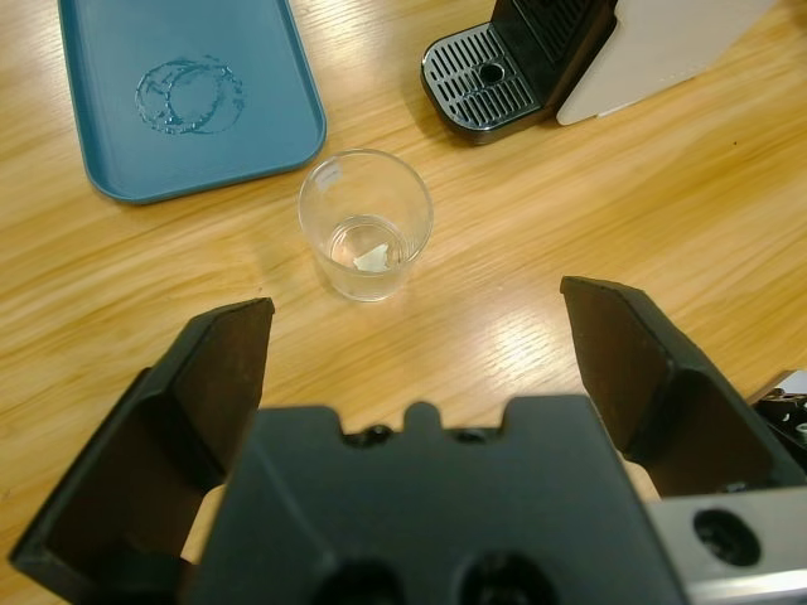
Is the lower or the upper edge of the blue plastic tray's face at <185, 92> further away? upper
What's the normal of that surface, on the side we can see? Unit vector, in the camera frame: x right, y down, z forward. x=0.11, y=-0.21, z=-0.97
